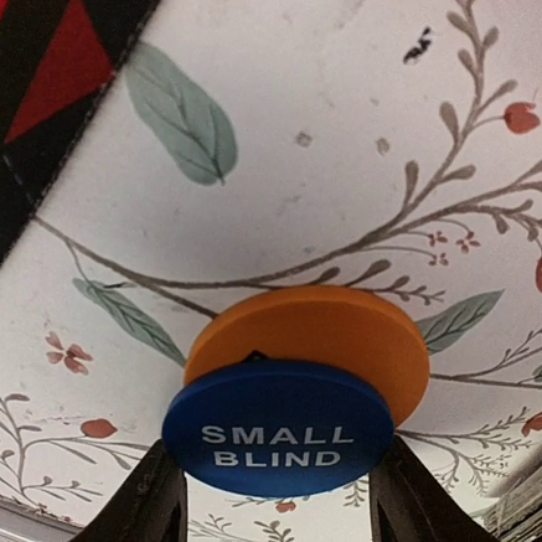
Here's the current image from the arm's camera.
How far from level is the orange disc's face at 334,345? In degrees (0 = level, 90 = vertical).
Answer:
3°
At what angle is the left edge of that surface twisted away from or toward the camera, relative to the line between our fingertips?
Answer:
0°
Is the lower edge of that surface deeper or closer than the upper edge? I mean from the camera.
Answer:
deeper
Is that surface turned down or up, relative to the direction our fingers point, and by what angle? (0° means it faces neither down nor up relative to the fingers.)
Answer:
1° down
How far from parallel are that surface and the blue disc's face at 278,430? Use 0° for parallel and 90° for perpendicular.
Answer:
1°
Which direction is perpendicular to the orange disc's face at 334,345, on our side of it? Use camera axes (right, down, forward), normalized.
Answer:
(0.01, 0.50, -0.87)
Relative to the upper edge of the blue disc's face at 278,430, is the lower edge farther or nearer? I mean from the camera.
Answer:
farther
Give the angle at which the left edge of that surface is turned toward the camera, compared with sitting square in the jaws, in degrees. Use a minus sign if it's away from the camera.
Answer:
0
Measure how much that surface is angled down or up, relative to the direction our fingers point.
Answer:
2° down
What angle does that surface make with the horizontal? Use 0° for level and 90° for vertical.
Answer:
2°
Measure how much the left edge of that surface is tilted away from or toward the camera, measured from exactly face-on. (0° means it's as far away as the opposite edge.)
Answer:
1° toward
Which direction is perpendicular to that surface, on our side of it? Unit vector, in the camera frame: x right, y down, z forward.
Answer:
(0.00, 0.51, -0.86)
